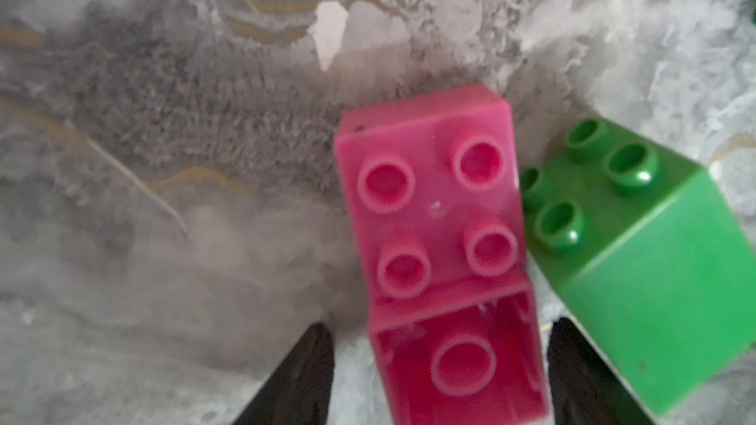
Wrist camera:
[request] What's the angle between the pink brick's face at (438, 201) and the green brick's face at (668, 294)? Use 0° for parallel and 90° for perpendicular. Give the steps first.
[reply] Normal (right, down, forward): (0.01, 0.42, -0.91)
Other normal: (0.01, 0.45, -0.89)
Result: 2°
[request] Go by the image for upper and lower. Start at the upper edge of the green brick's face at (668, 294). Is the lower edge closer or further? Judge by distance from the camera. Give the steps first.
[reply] Normal (right, down, forward): (0.01, 0.45, -0.89)
Result: further
